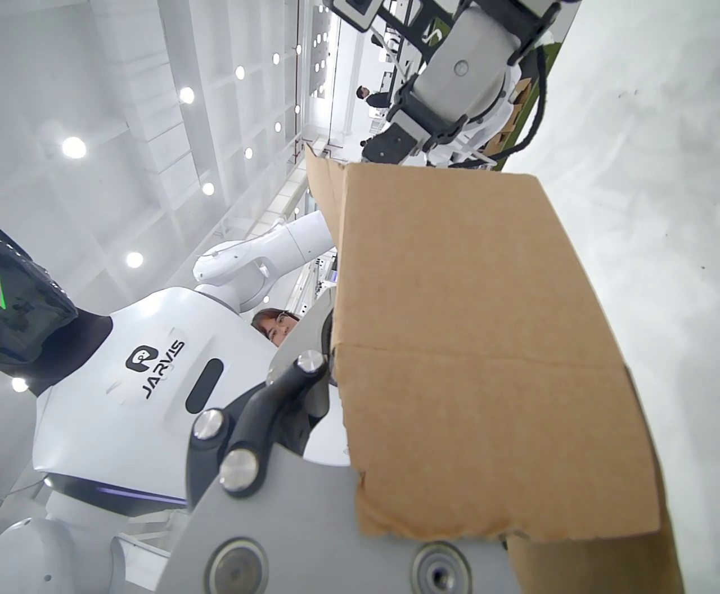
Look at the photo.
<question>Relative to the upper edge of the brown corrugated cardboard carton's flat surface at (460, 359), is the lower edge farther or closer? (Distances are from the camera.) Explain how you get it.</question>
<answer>Normal (right, down, forward): [0.00, -0.46, -0.89]
Result: closer</answer>
